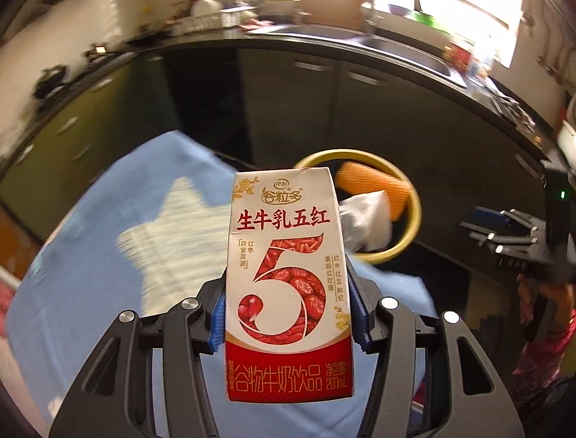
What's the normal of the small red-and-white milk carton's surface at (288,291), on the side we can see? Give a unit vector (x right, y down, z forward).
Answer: [-0.03, -0.43, -0.90]
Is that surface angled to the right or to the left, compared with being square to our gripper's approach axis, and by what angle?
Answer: Left by 5 degrees
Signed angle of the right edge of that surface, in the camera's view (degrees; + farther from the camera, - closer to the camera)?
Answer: -2
